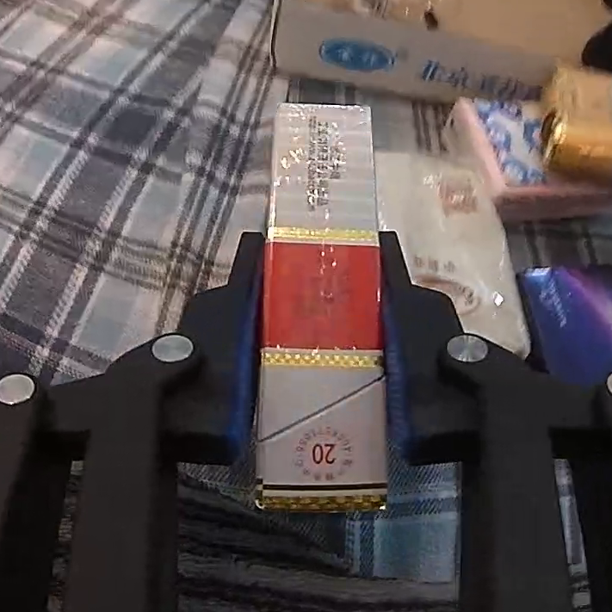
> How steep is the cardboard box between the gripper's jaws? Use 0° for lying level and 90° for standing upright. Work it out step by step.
Ends: lower (326, 512); upper (319, 104)
Axis, upper to lower (right, down, forward): [0.00, 0.96, -0.29]
Up: [0.17, -0.38, -0.91]
Result: 6°.
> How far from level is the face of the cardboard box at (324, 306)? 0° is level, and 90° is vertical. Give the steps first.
Normal (right, down, forward): [0.03, -0.29, -0.96]
Up: [0.17, -0.38, -0.91]
Result: 11°.
